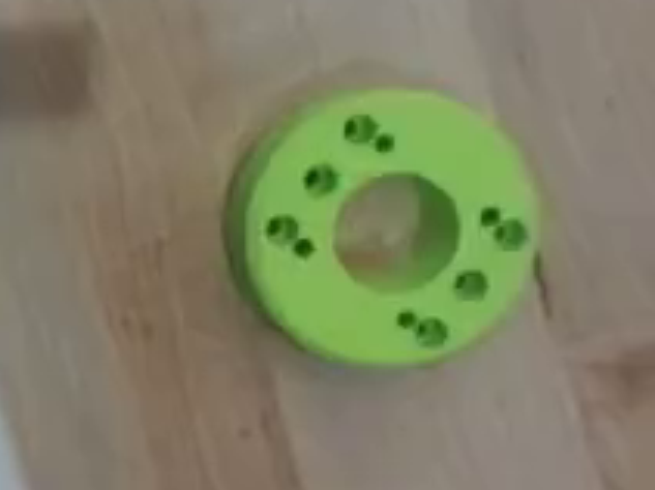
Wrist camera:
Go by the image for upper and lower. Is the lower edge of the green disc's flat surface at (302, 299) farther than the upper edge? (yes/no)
Yes.

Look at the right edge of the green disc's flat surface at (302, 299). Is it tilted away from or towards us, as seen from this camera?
Away from us.

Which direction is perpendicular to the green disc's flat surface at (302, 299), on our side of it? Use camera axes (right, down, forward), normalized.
[0.44, 0.17, -0.88]

